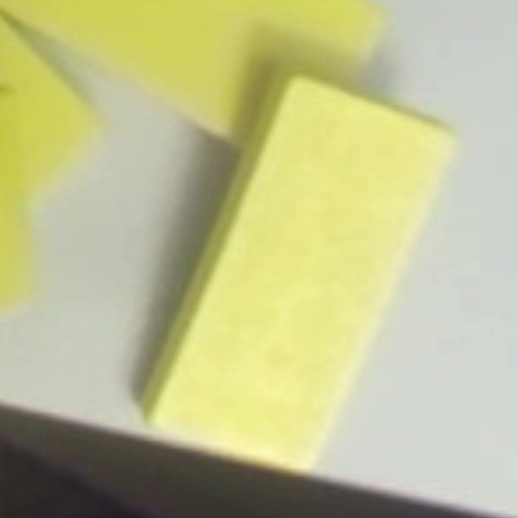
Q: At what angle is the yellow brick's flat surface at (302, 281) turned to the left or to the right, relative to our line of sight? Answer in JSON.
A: {"direction": "right", "degrees": 18}
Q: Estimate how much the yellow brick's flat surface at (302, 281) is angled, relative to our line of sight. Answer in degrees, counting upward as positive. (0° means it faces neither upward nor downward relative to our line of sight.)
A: -14
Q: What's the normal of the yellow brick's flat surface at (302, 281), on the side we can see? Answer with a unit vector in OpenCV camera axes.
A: (0.27, 0.21, -0.94)
